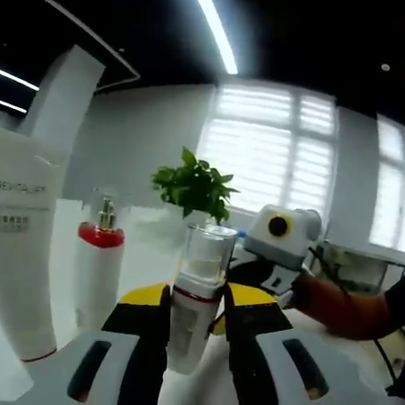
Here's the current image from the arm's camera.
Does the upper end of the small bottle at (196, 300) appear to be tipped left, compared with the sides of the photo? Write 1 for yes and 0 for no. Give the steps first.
Ends: upper (212, 224); lower (179, 372)
Result: 0
